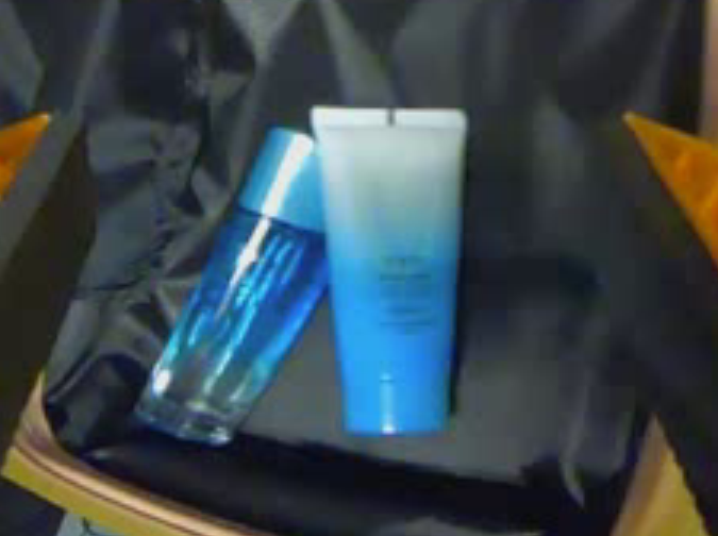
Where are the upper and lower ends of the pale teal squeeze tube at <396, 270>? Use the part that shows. <391, 104> and <399, 433>
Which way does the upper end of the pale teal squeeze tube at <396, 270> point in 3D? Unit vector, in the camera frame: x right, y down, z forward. x=-0.03, y=-0.97, z=-0.24
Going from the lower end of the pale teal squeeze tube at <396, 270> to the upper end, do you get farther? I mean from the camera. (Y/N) N
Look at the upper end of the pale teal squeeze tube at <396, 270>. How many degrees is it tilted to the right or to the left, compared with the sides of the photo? 1° to the left.
